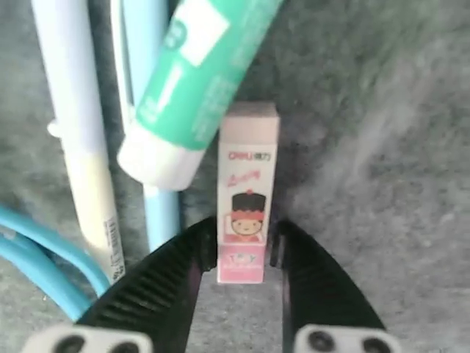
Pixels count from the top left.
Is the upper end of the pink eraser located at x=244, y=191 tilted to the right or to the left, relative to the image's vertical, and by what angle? to the right by 4 deg
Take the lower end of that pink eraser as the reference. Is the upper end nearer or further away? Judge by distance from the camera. nearer
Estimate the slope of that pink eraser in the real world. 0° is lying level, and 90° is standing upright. 2 deg
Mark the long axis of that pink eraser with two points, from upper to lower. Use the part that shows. x=251, y=101 and x=238, y=284
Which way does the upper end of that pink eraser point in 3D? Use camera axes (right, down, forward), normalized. x=0.04, y=-0.85, z=-0.52
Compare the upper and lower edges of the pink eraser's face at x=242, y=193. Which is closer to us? the upper edge
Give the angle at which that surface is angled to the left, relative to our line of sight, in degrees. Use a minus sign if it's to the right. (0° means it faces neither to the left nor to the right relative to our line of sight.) 3
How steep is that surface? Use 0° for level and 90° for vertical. 2 deg
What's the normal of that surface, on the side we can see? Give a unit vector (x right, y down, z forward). x=-0.06, y=0.52, z=-0.85
